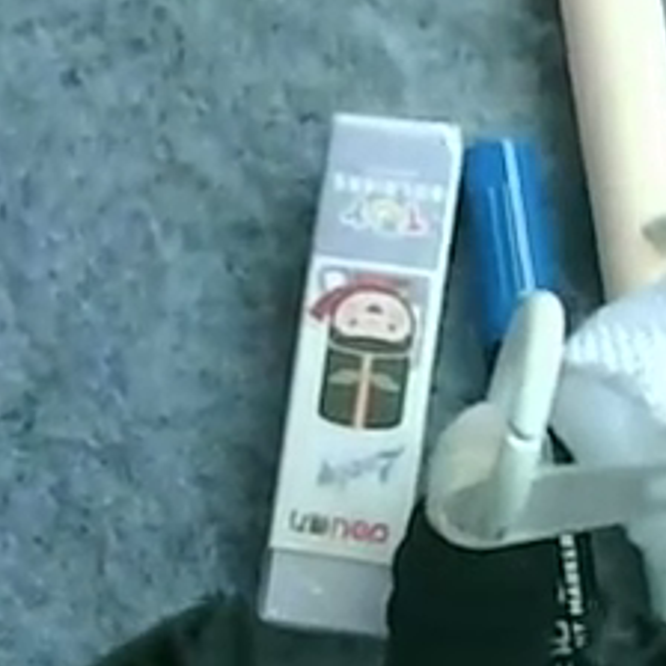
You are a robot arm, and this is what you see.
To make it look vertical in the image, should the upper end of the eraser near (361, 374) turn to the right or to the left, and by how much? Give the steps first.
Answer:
Ends: upper (397, 116); lower (325, 632)
Result: turn it 8 degrees to the left
